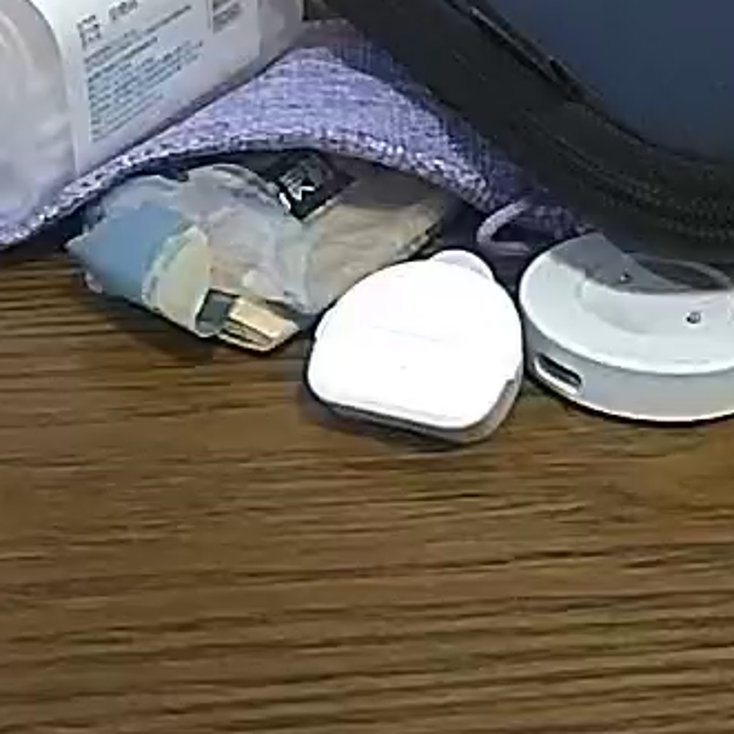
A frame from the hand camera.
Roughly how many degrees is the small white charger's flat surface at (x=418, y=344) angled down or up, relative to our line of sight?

up by 38 deg

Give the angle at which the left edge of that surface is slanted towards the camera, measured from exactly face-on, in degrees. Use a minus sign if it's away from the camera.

-3

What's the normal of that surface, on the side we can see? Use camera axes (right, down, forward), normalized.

[-0.07, -0.61, -0.79]

